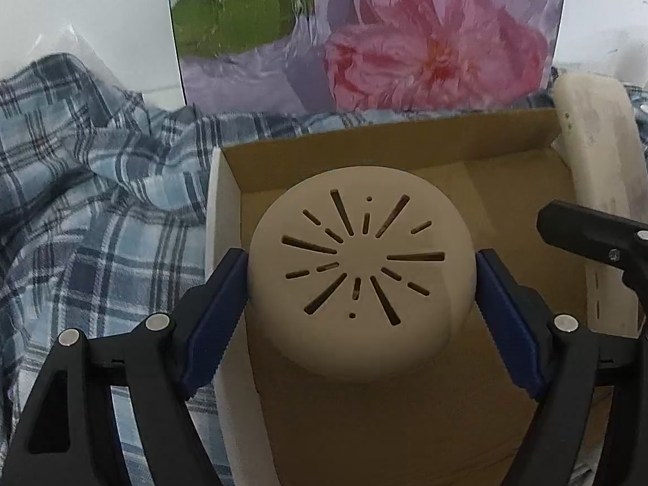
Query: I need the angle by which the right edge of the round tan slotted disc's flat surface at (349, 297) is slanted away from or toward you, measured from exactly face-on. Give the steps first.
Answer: Normal (right, down, forward): [-0.10, -0.45, -0.89]
Result: Toward me by 2°
